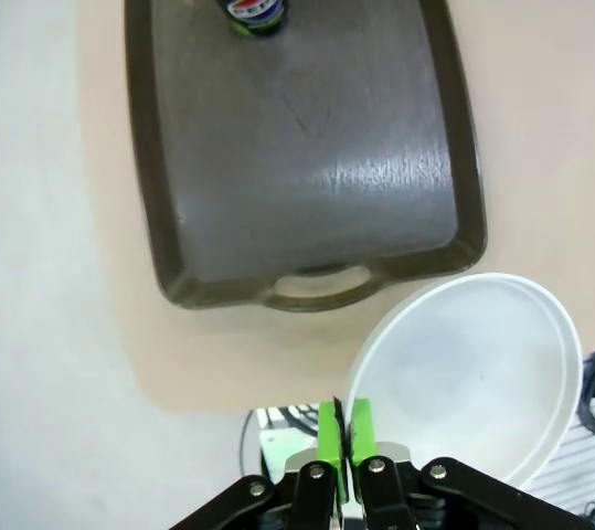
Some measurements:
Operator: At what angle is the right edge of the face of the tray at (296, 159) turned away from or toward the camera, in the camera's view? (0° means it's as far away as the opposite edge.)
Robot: Toward the camera by 8 degrees.
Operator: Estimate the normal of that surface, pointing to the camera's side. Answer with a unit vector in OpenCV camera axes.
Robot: (-0.13, 0.21, -0.97)
